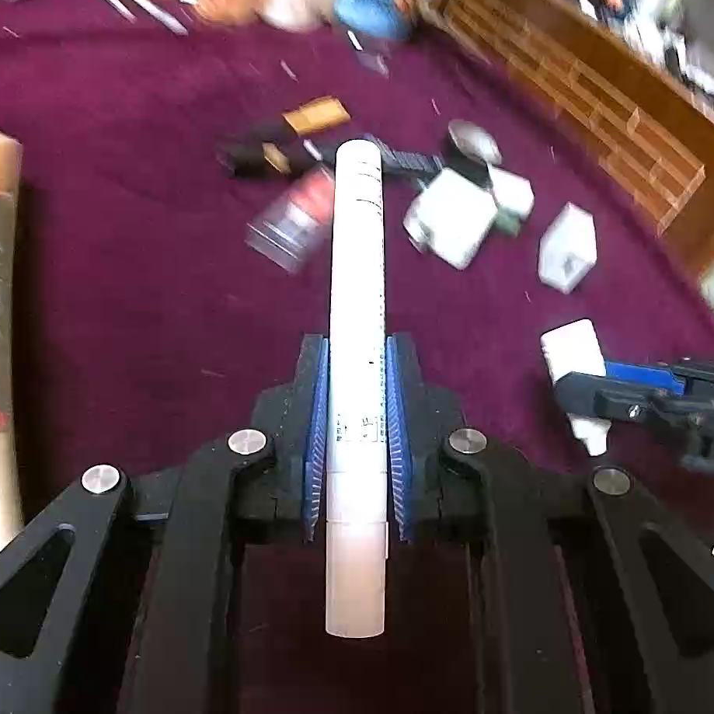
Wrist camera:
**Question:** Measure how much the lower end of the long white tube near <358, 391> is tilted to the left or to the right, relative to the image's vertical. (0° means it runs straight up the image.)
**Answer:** 0 degrees

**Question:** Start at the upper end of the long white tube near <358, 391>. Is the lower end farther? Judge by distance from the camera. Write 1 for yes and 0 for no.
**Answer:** 0

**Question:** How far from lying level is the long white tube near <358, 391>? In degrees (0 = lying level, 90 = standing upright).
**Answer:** 6 degrees

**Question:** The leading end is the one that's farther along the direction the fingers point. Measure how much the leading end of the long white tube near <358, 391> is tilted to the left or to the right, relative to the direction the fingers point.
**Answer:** right by 1 degree

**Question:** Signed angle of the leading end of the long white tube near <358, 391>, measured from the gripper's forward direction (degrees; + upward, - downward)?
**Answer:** 35

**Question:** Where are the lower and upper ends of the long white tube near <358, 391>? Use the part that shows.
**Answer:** <358, 637> and <358, 140>

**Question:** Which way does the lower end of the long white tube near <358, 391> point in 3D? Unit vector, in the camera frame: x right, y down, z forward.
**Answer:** [0.00, 0.91, -0.41]

